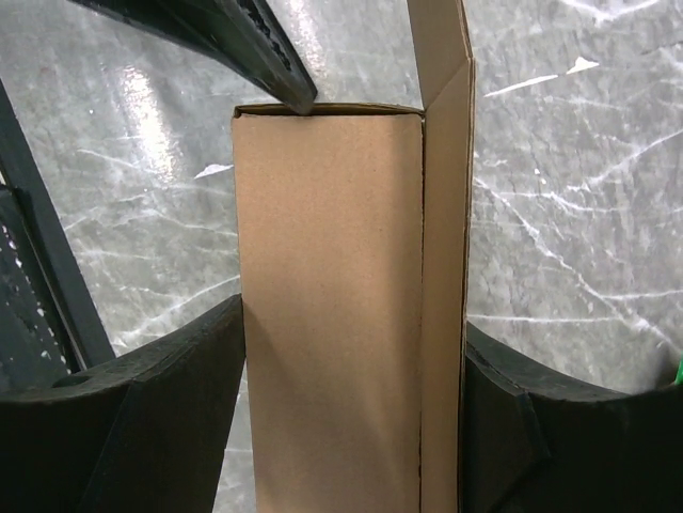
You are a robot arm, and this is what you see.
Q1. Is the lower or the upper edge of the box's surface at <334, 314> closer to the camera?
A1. upper

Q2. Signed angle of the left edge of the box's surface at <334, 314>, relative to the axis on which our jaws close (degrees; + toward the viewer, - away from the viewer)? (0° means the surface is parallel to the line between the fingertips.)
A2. 2

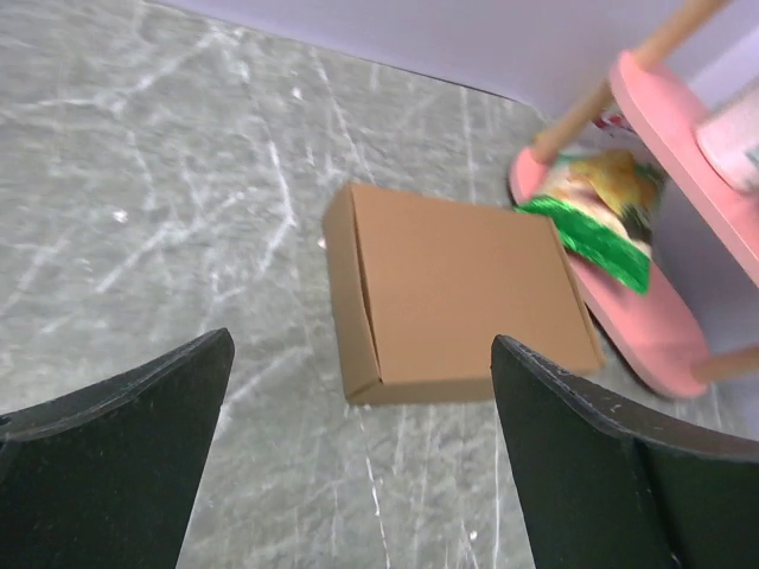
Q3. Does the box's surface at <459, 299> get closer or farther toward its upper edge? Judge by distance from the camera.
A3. farther

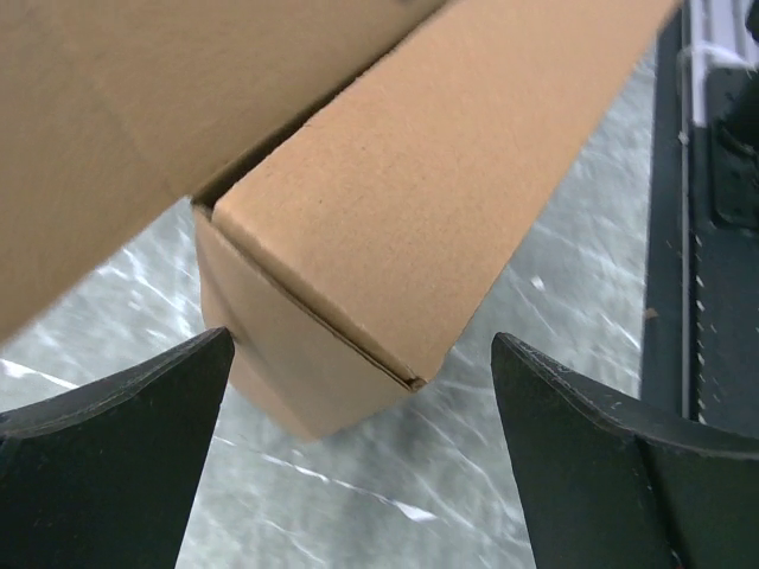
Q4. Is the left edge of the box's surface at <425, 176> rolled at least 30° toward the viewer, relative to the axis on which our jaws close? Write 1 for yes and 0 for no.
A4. 0

